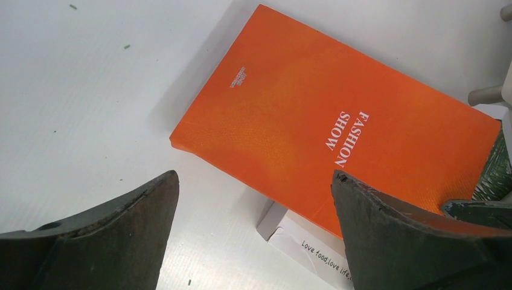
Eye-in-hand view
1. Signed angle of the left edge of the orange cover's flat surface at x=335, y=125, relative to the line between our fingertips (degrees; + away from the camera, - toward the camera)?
1
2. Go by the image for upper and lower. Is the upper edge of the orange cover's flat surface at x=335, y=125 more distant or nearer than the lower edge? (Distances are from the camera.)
More distant
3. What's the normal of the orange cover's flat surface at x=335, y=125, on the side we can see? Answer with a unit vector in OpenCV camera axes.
x=-0.02, y=-0.23, z=-0.97
